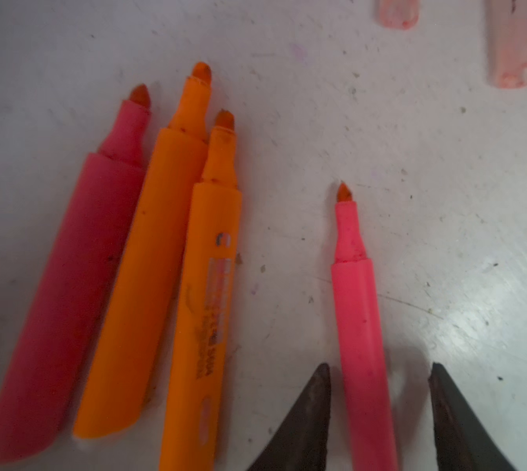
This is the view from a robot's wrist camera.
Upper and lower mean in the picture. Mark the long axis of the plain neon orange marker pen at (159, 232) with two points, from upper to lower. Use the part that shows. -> (204, 63) and (104, 436)
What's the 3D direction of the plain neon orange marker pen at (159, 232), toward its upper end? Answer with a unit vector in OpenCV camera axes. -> x=0.23, y=-0.97, z=-0.05
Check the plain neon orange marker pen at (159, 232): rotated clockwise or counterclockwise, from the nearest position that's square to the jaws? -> CW
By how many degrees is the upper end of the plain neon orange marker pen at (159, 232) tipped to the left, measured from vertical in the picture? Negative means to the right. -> -15
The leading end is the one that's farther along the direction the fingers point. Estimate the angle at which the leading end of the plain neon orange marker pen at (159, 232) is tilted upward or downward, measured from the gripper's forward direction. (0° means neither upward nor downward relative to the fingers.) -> 60° up
